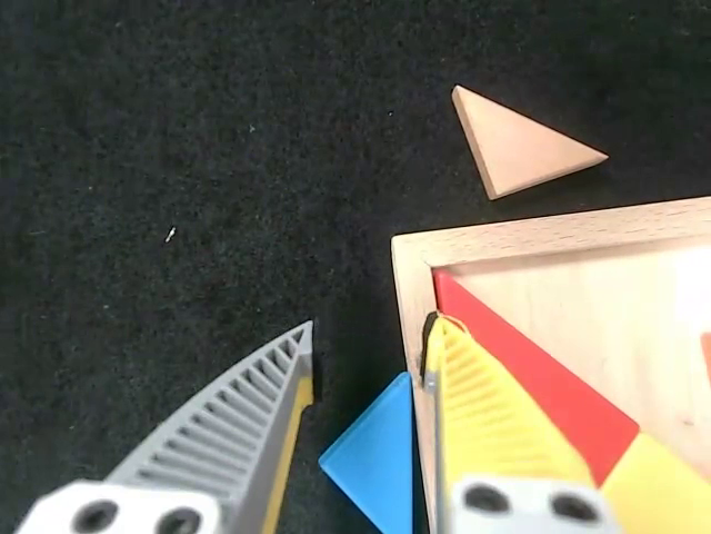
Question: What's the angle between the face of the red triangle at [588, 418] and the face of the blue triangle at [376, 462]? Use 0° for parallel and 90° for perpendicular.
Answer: 6 deg.

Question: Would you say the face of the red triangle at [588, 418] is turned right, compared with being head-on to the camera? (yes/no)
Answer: Yes.

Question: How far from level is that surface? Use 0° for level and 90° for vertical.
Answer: 4 deg.

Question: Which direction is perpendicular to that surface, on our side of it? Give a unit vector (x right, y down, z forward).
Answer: [0.10, -0.13, -0.99]

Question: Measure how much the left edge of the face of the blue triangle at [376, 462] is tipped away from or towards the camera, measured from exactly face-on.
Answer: Towards the camera by 3 deg.

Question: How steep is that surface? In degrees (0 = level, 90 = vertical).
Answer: 5 deg.

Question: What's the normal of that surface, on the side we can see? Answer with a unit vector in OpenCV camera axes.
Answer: [0.02, -0.21, -0.98]

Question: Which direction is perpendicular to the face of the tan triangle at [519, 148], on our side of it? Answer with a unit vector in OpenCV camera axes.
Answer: [0.03, -0.11, -0.99]

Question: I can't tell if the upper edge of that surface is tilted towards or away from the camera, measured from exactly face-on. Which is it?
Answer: Away from the camera.

